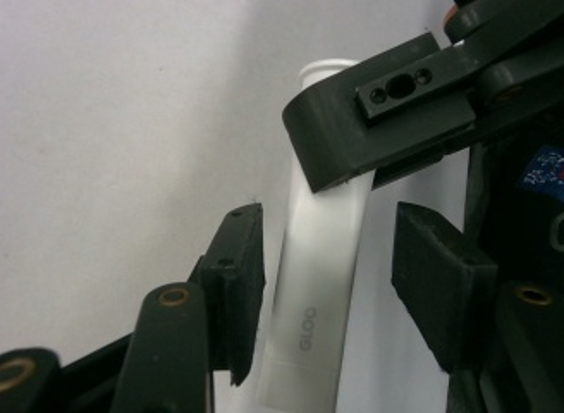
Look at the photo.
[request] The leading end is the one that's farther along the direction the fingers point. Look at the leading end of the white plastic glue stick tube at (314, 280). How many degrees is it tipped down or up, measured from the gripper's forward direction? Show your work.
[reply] Ends: upper (333, 162); lower (293, 412)
Axis, lower to upper (right, down, forward): (0.16, -0.98, 0.07)
Fingers: (0.04, -0.30, 0.95)
Result: up by 68°
